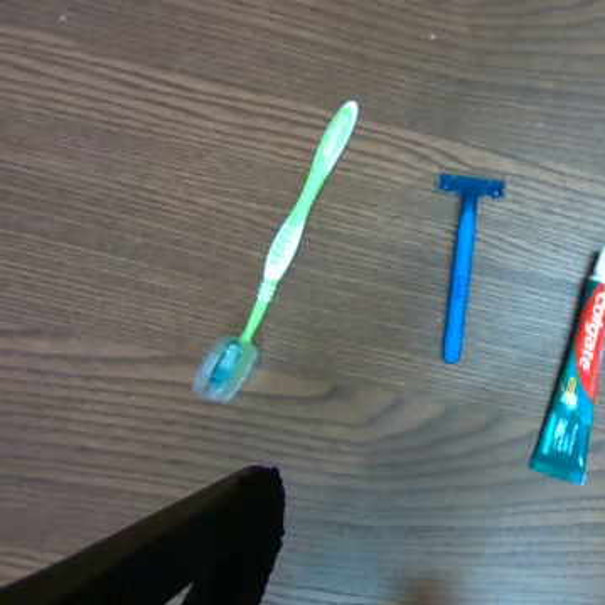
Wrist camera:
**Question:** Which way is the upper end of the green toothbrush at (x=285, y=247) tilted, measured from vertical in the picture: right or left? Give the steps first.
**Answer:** Ends: upper (x=352, y=100); lower (x=215, y=401)
Result: right

